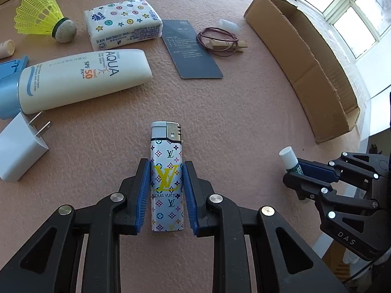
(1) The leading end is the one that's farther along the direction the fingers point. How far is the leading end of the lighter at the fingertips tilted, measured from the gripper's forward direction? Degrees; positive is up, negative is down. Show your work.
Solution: Ends: upper (165,121); lower (168,231)
Axis, lower to upper (right, down, forward): [-0.06, -0.98, 0.17]
Fingers: [-0.17, -0.41, 0.90]
Result: 55
